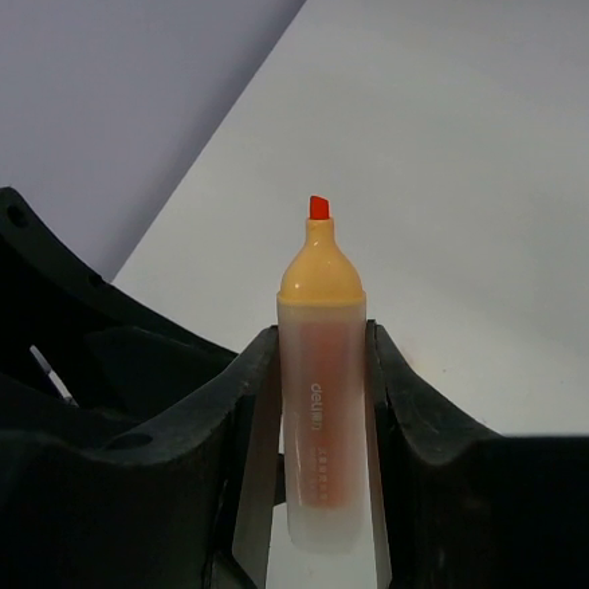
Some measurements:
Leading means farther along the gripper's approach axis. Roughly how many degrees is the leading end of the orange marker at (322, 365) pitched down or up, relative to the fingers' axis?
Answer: up by 54 degrees
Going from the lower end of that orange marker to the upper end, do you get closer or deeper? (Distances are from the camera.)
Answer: closer
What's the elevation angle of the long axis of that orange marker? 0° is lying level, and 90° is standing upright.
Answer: 31 degrees
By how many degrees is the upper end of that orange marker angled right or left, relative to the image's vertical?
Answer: left by 1 degree
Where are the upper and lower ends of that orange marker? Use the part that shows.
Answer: (321, 196) and (325, 552)
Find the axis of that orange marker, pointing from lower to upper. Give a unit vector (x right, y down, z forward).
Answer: [-0.02, -0.96, -0.29]
